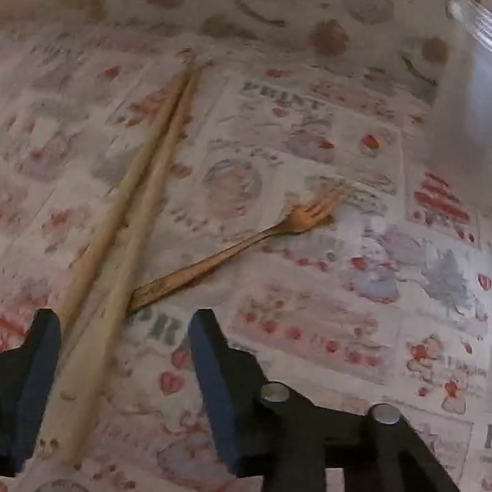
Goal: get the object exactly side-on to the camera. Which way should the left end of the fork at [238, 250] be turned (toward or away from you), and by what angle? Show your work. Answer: Ends: left [124, 303]; right [349, 192]
Axis, right to left (right, down, forward): x=-0.83, y=0.40, z=-0.39
Result: Turn it away from me by 24°.
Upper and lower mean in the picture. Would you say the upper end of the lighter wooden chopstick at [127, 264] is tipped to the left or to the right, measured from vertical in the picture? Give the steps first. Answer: Ends: upper [197, 66]; lower [55, 459]
Result: Right.
